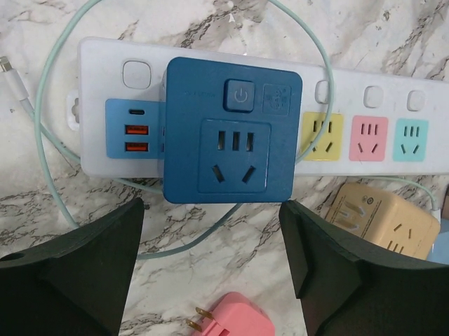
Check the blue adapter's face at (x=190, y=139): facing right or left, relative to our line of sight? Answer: Right.
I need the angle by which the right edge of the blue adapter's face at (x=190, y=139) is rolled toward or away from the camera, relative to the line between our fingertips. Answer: 17° away.
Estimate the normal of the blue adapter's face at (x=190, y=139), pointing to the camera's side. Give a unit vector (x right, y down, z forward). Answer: (0.29, 0.16, -0.94)
